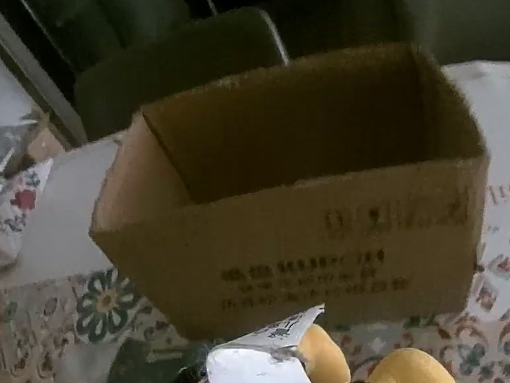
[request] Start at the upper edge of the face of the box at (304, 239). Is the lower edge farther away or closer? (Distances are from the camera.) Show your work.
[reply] Normal (right, down, forward): x=-0.06, y=0.69, z=-0.72
Result: farther away
